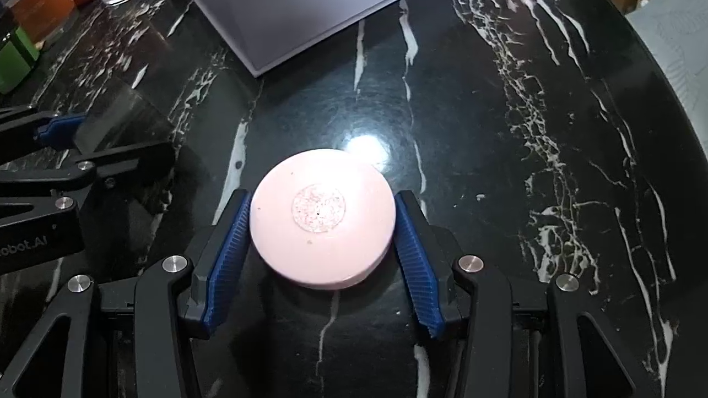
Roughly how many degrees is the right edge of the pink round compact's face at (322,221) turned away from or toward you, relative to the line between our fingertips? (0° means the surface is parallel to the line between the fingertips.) 7 deg toward me
